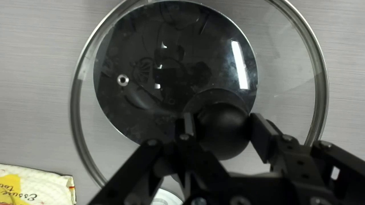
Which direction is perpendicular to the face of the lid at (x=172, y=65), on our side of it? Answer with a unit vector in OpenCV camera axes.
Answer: [0.08, 0.20, -0.98]
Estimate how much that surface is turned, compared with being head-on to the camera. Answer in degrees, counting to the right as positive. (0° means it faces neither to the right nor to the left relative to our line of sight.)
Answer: 2
